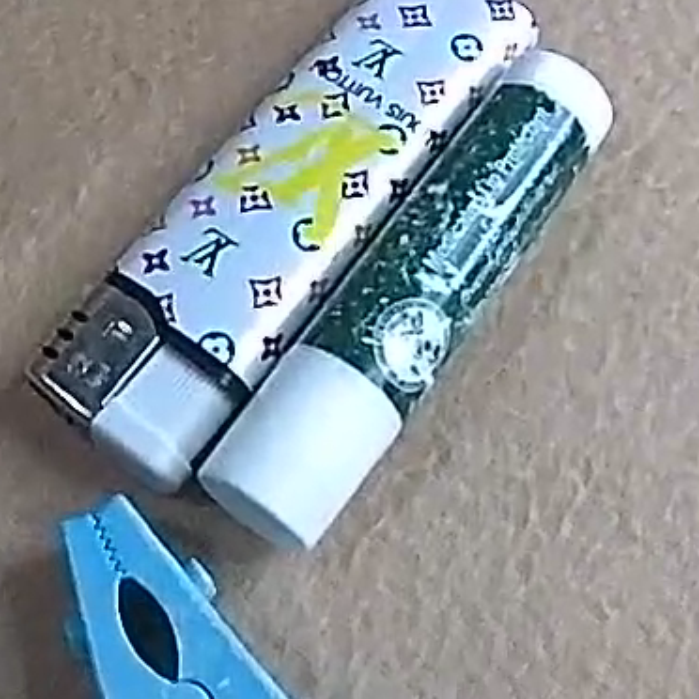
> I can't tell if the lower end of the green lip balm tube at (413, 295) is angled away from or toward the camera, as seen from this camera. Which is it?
Toward.
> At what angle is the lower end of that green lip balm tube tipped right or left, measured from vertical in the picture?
35 degrees left.
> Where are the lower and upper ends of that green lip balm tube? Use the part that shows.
(250, 529) and (574, 61)
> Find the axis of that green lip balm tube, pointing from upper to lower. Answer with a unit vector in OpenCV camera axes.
x=-0.54, y=0.77, z=-0.34
